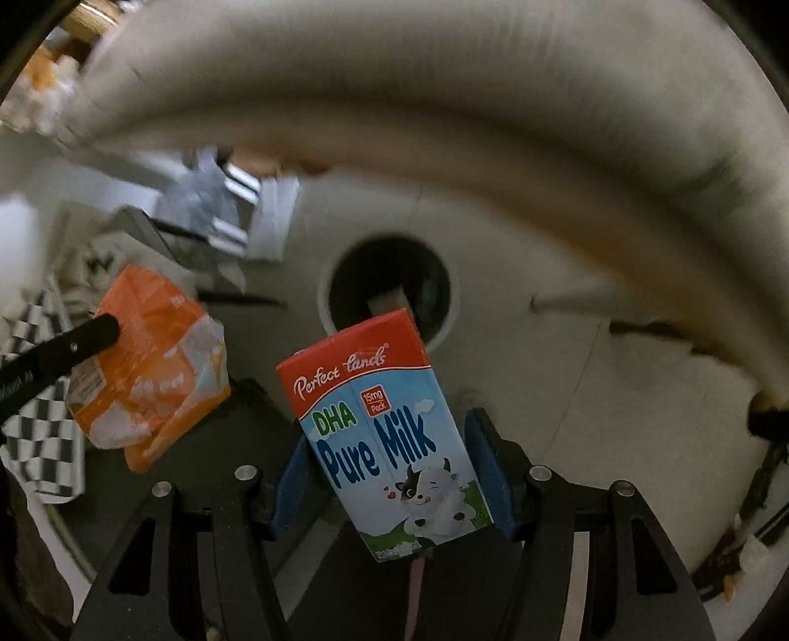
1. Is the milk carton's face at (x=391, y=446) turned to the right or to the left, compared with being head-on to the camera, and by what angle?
0°
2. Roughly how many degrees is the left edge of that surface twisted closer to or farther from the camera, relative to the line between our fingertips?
0°
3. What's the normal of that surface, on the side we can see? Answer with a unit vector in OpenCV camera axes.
x=0.00, y=-0.14, z=-0.99
